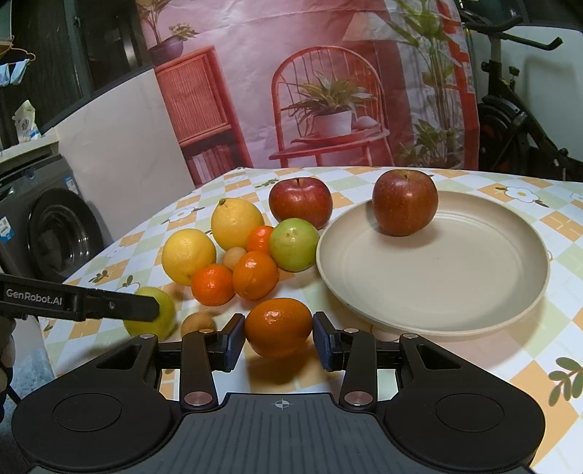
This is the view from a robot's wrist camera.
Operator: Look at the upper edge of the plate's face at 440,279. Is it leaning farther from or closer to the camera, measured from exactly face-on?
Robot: Farther.
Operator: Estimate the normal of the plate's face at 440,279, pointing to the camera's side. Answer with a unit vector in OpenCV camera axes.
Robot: [-0.24, -0.84, -0.49]
